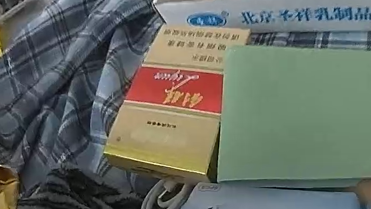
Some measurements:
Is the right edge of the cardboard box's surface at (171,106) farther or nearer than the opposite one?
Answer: nearer
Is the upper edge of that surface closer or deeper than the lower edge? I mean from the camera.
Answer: deeper
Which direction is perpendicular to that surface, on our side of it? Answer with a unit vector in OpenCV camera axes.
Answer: (-0.26, -0.56, -0.79)
